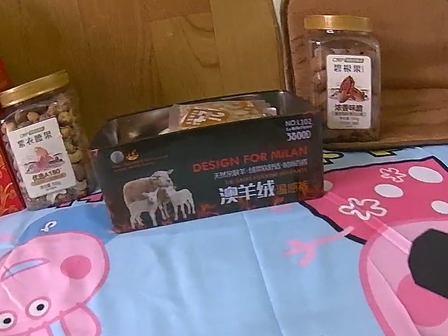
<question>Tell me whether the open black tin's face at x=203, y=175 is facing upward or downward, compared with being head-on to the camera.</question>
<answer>down</answer>
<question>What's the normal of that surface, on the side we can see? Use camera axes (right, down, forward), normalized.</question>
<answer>[0.14, 0.35, -0.93]</answer>
